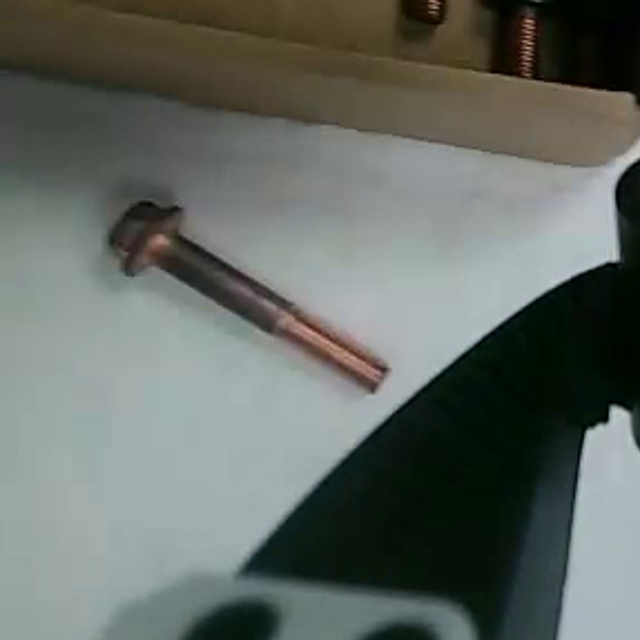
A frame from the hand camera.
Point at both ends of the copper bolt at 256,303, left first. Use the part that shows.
119,221 and 383,379
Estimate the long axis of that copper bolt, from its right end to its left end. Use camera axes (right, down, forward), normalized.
(-0.83, -0.55, 0.10)
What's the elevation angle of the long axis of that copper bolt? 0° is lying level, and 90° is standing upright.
4 degrees
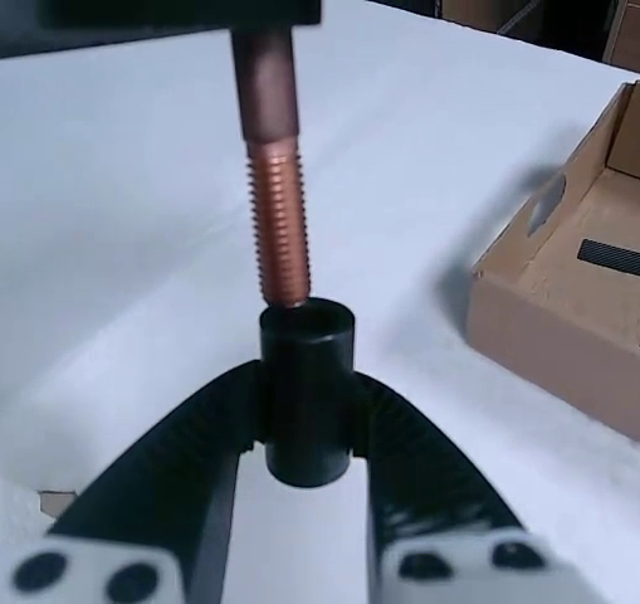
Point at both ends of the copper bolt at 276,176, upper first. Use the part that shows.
262,30 and 288,306
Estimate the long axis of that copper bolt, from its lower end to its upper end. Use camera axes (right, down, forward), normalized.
(-0.05, -0.83, -0.56)
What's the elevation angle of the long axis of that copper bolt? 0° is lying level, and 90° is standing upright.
70 degrees
